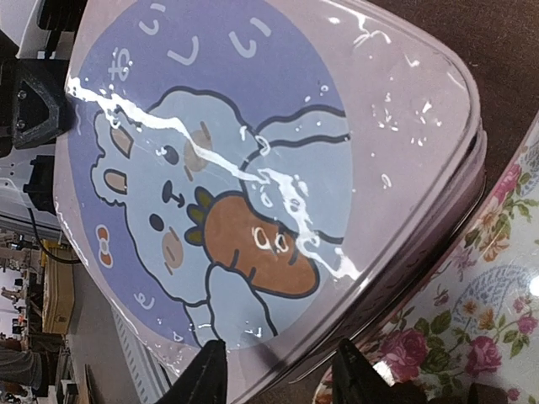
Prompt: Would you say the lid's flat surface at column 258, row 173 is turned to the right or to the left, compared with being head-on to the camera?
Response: left

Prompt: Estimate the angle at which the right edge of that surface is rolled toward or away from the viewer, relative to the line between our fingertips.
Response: 23 degrees toward

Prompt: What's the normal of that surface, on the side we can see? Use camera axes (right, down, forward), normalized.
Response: [-0.42, 0.18, -0.89]

